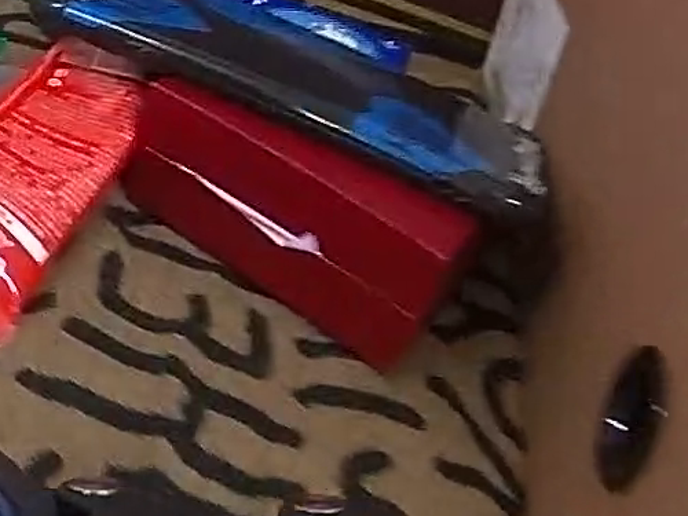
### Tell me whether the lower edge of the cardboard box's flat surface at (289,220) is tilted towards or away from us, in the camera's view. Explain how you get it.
Normal (right, down, forward): [-0.38, 0.29, -0.88]
Result: away

